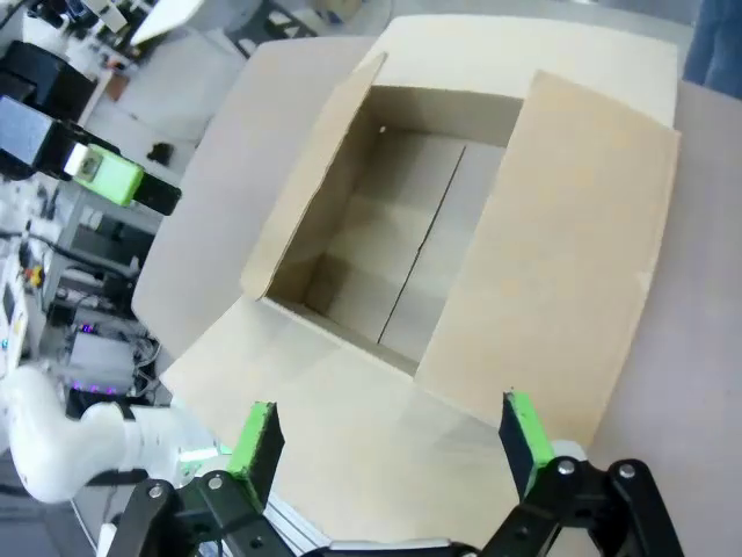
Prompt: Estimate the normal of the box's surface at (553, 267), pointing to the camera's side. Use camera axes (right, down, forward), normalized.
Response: [-0.20, -0.14, -0.97]

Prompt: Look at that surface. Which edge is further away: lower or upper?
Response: Upper.

